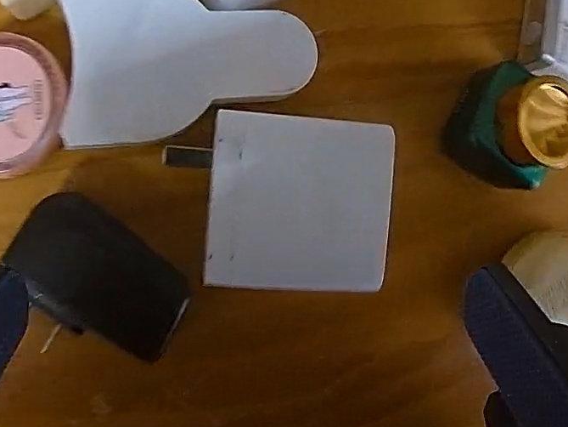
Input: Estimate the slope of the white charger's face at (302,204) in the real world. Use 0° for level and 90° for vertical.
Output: 2 deg
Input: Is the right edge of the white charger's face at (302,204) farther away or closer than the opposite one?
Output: Farther away
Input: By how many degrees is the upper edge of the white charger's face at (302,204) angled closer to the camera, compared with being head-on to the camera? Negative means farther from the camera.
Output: 4
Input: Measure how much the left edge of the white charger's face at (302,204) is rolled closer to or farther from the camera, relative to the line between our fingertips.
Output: Closer by 7 deg
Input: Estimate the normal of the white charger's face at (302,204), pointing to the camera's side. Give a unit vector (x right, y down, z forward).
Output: (0.21, 0.09, -0.97)
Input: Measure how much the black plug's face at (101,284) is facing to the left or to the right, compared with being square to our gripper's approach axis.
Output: Right by 10 deg
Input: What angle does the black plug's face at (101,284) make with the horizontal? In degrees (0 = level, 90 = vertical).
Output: 7 deg
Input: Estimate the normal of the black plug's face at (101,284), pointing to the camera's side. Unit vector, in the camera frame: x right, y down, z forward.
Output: (0.26, 0.01, -0.97)
